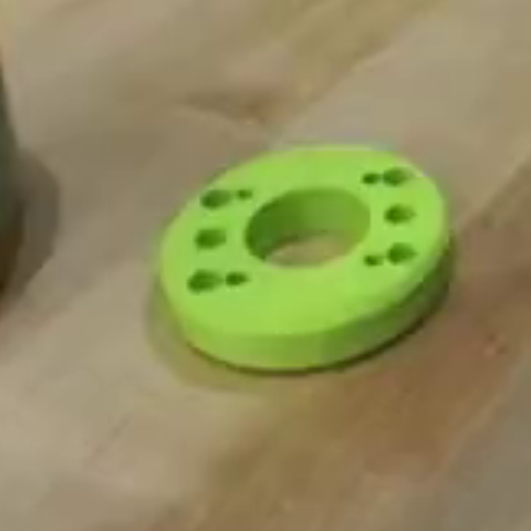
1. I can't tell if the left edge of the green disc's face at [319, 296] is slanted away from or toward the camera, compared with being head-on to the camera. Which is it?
Away
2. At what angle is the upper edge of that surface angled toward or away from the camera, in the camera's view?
46 degrees away
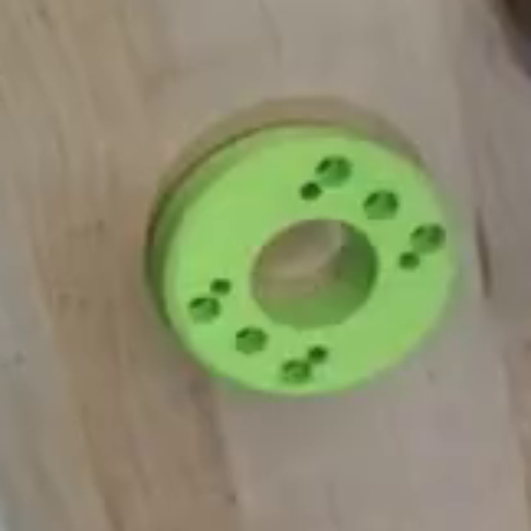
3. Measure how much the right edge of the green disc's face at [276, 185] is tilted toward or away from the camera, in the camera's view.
24 degrees away
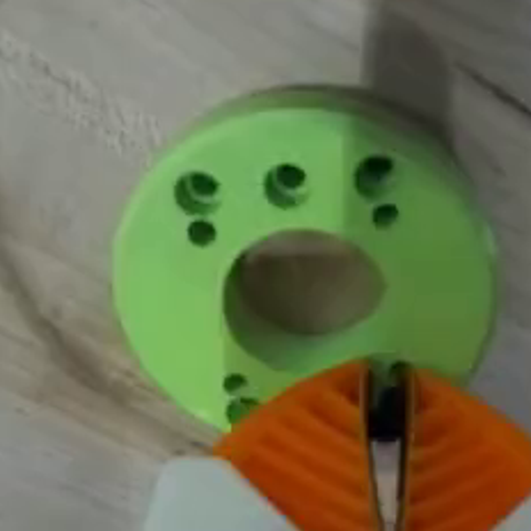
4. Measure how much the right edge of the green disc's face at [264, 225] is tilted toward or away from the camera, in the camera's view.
8 degrees toward
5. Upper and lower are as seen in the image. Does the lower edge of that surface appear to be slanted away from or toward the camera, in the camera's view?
Away
